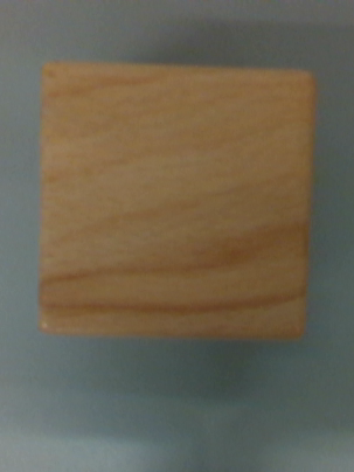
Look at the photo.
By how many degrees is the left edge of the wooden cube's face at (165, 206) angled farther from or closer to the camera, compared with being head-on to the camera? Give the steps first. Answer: Normal (right, down, forward): x=0.03, y=0.06, z=-1.00
Result: 1° closer to the camera
